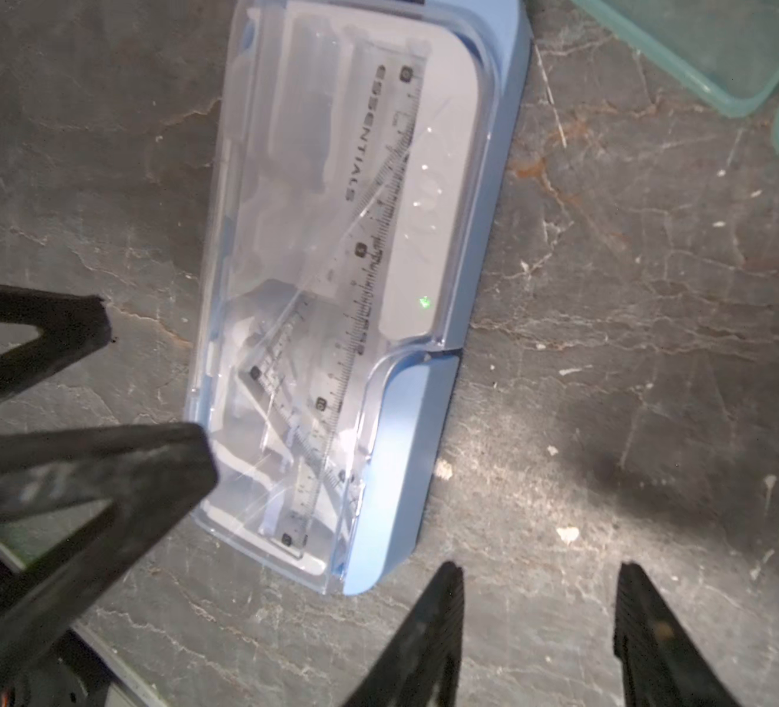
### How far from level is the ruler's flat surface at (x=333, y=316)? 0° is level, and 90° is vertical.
3 degrees.

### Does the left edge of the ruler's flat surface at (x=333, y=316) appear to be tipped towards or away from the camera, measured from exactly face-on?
Away.

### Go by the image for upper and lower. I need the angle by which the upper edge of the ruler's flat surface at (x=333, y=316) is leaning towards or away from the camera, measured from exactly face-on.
Towards by 4 degrees.

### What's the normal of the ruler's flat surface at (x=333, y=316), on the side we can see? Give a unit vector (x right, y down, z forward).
x=-0.66, y=0.11, z=-0.74

